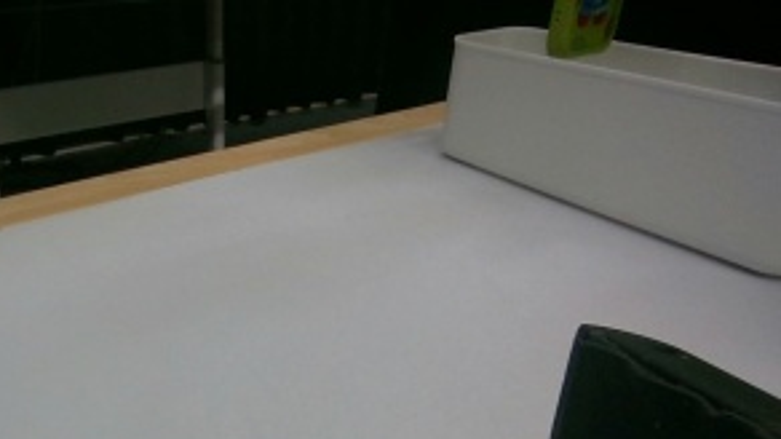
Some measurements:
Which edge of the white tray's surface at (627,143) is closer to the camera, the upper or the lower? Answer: Upper
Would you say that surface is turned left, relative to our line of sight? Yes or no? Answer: Yes
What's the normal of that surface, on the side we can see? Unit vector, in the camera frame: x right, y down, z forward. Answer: (-0.68, 0.26, -0.69)
